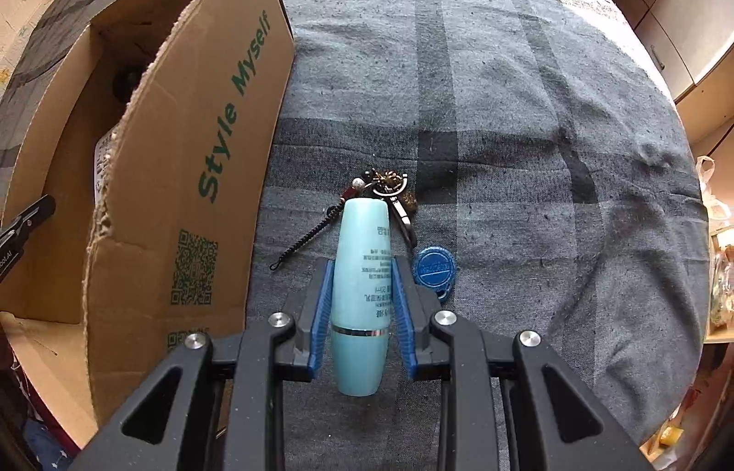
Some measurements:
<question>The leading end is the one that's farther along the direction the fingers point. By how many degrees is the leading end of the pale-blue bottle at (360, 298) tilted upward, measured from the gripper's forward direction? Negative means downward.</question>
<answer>57</answer>
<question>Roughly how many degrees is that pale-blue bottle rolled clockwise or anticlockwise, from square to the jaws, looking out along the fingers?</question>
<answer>Clockwise by 5°</answer>
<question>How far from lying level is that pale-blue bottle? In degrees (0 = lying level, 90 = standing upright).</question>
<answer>0°</answer>
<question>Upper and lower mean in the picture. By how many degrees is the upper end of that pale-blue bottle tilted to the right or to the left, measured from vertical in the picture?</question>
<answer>To the right by 4°</answer>
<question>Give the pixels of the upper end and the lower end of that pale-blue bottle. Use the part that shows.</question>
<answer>(368, 198) and (352, 396)</answer>
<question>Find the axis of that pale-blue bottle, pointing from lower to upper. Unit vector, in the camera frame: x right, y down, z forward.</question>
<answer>x=0.07, y=-0.98, z=0.18</answer>
